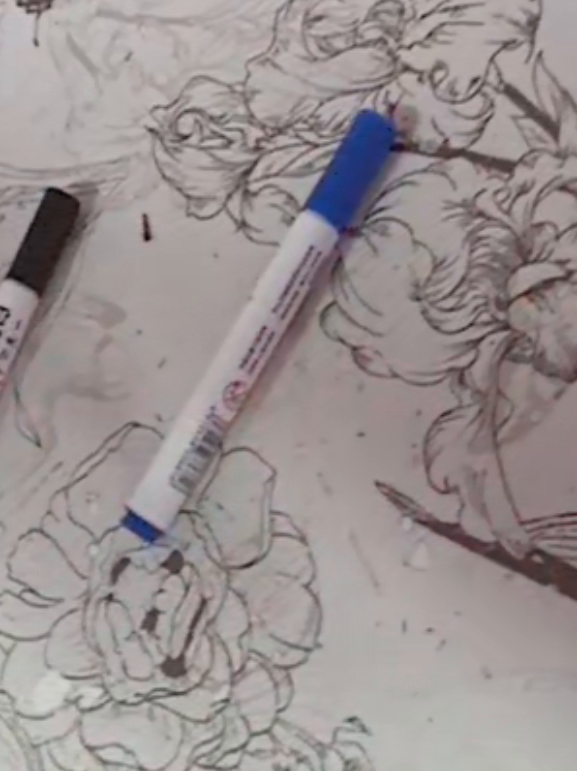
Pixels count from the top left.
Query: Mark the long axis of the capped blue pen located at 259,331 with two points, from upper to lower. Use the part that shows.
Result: 389,111 and 134,545
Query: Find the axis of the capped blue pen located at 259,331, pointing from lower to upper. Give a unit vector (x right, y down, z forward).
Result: x=0.53, y=-0.85, z=0.09
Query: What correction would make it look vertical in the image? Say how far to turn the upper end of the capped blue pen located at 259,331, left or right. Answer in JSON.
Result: {"turn": "left", "degrees": 30}
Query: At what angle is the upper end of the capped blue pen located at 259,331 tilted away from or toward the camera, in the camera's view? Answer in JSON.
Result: {"direction": "away", "degrees": 7}
